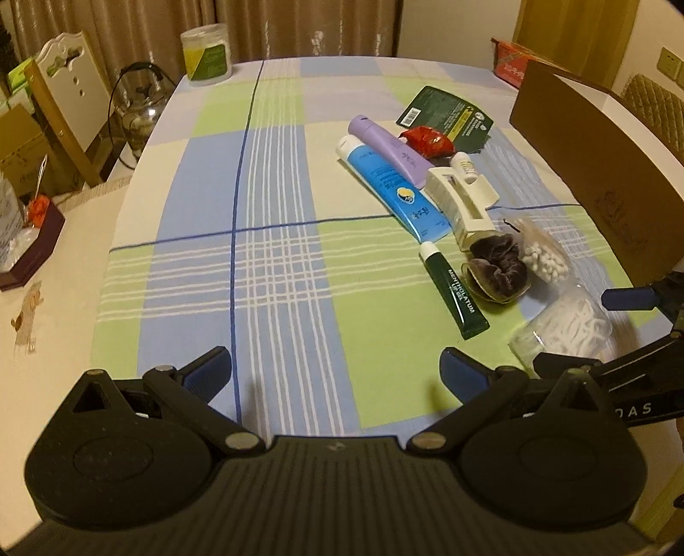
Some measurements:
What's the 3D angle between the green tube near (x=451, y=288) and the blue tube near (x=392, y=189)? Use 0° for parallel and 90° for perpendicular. 17°
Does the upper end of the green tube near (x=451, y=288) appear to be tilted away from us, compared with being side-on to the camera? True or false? true
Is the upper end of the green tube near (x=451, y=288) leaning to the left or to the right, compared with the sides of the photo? left
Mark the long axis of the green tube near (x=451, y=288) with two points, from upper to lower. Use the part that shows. (x=423, y=242) and (x=477, y=335)
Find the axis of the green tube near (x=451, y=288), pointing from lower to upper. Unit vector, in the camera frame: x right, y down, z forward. (-0.38, -0.82, 0.43)
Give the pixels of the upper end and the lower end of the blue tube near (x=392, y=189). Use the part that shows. (x=341, y=139) and (x=439, y=241)
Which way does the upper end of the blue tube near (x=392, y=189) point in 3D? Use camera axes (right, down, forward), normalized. (-0.60, -0.76, 0.24)
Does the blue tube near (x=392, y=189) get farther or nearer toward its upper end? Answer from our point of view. farther
